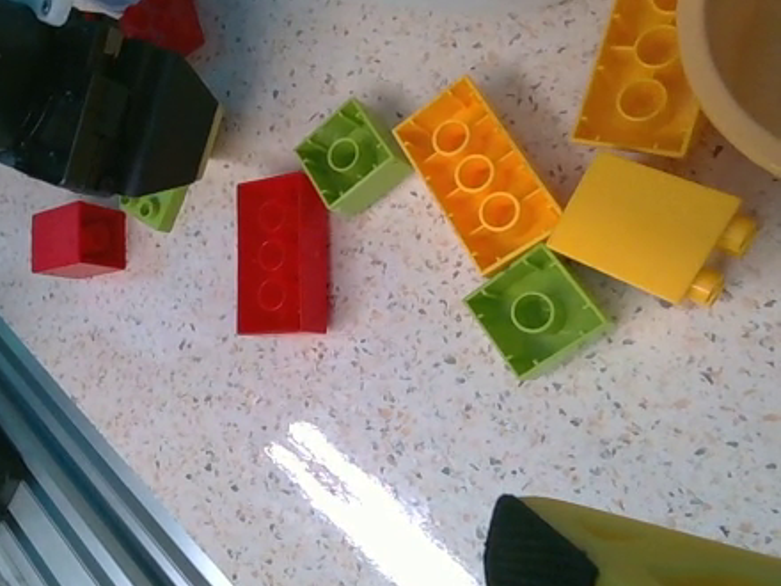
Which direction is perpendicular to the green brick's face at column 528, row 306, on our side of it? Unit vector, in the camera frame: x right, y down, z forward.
(-0.31, -0.14, -0.94)
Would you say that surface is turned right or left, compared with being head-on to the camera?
left
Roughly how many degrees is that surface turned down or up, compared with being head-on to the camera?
up by 7 degrees
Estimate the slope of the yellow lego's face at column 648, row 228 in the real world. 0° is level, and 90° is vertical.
1 degree
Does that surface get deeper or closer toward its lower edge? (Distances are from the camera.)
closer
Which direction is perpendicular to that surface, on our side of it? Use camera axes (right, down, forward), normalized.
(-0.42, -0.08, -0.90)
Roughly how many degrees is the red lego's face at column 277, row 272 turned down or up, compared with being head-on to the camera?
up by 8 degrees
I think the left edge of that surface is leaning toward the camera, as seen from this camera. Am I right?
no
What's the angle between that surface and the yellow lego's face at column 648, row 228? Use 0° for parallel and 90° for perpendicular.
2 degrees
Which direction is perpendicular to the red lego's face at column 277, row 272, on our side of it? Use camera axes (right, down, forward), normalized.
(-0.40, -0.10, -0.91)
